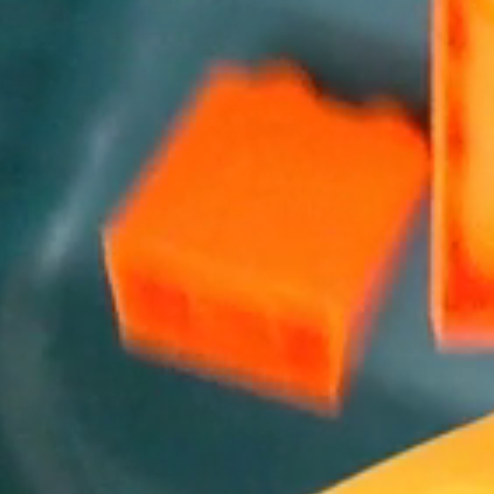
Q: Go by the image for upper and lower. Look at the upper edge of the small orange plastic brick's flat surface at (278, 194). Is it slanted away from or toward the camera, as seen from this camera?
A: Away
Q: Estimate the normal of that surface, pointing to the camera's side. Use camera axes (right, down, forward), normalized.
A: [-0.03, -0.47, -0.88]
